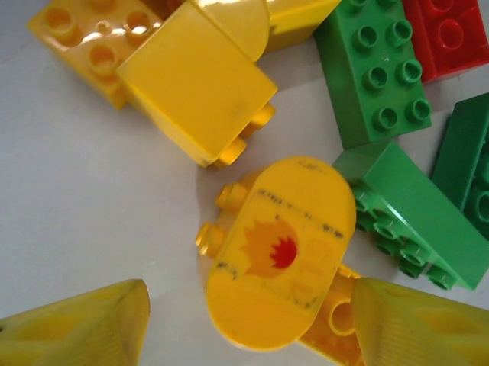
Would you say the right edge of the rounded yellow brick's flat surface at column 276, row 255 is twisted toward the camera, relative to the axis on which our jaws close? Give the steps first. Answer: Normal (right, down, forward): (0.21, -0.03, -0.98)
Line between the fingertips: (1.00, -0.02, -0.02)
Result: no
